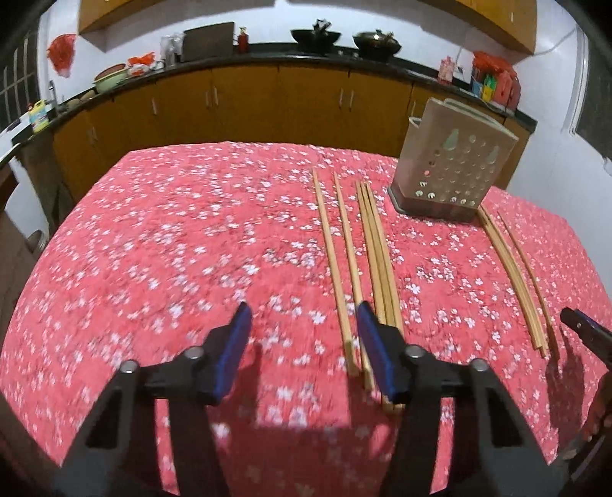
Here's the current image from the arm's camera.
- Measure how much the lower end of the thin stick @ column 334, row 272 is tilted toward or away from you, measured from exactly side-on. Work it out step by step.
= Ends: lower column 353, row 376; upper column 313, row 168
Axis, upper to lower (right, down, forward): [0.08, 0.75, -0.65]
Result: toward by 43°
